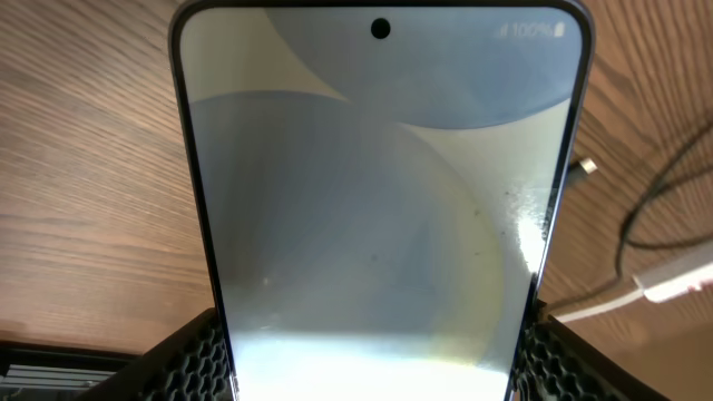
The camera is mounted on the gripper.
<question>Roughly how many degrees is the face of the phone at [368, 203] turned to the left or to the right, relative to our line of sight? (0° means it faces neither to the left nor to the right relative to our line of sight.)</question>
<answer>to the right by 1°</answer>
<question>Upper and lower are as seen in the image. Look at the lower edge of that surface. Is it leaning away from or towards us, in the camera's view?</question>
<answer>away from us</answer>
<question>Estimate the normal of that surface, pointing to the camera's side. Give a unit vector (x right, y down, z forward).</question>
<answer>(-0.01, 0.38, -0.92)</answer>
